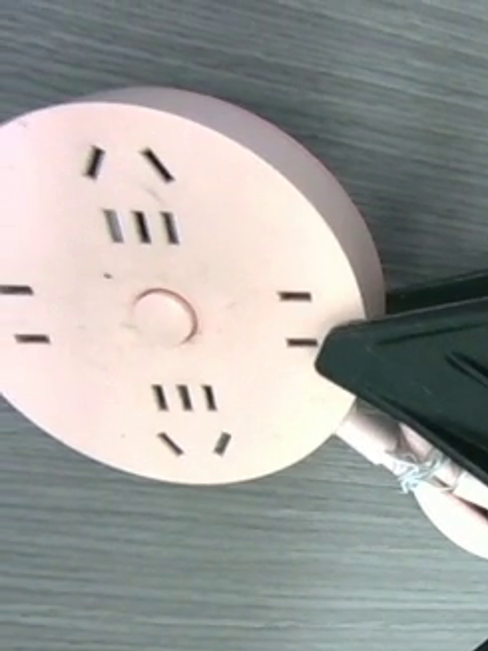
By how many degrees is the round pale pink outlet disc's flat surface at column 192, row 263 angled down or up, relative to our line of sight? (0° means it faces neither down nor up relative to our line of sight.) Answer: Down by 17 degrees
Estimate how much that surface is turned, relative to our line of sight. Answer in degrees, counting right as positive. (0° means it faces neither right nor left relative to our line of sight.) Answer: -20
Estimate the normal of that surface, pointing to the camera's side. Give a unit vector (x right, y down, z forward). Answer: x=-0.28, y=0.34, z=-0.90
